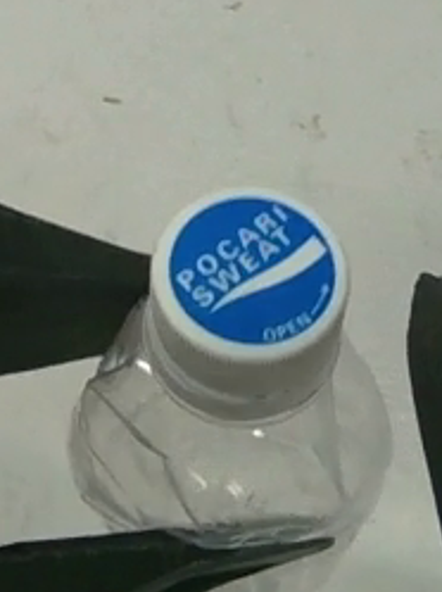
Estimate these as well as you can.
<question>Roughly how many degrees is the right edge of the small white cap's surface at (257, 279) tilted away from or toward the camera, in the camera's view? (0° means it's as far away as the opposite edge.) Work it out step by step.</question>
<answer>Normal (right, down, forward): x=0.05, y=-0.41, z=-0.91
Result: 5 degrees away from the camera</answer>
